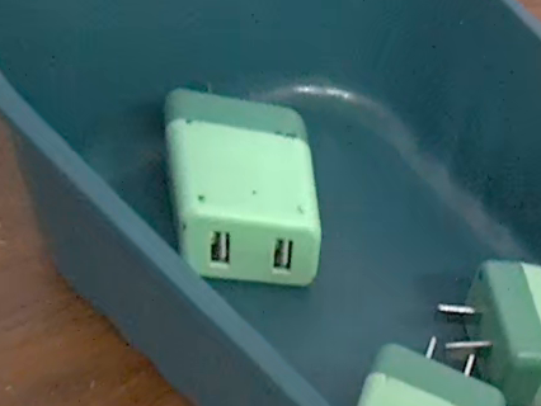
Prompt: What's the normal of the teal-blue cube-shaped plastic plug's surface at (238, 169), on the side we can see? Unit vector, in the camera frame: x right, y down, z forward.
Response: (0.09, -0.63, -0.77)

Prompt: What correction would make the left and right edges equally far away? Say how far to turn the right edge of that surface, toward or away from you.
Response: Turn it 5° toward me.

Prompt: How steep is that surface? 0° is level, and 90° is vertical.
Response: 9°.

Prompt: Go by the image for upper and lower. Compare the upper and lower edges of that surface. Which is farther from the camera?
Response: Upper.

